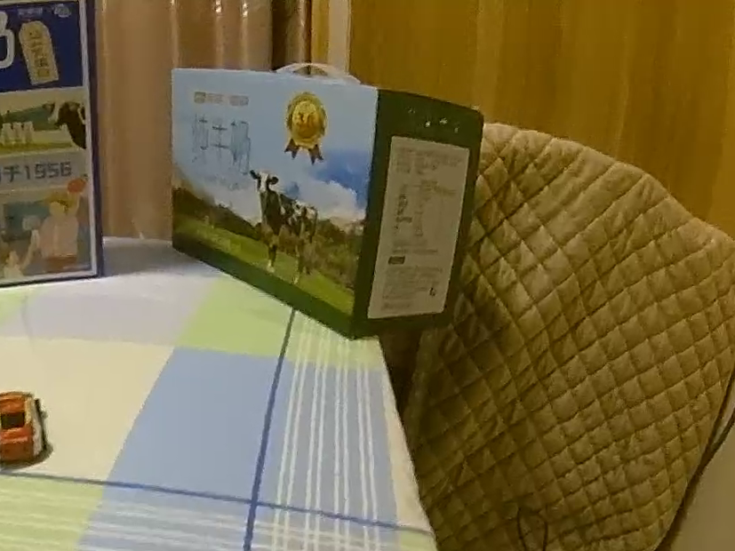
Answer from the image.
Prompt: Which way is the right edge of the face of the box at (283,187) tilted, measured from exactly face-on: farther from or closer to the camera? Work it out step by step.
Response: Normal (right, down, forward): x=-0.70, y=0.07, z=-0.71
Result: closer

